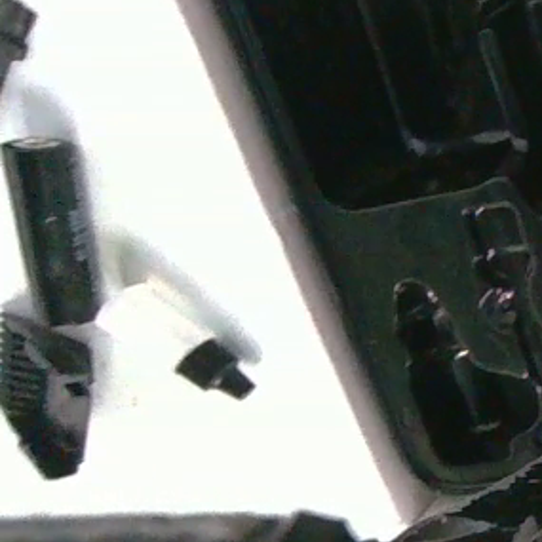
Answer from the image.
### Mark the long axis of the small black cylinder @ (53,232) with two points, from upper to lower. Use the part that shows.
(33,137) and (72,324)

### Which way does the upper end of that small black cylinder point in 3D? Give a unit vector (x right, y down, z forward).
(-0.08, -0.93, -0.35)

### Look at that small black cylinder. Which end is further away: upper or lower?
Lower

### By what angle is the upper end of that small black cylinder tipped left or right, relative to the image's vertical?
12 deg left

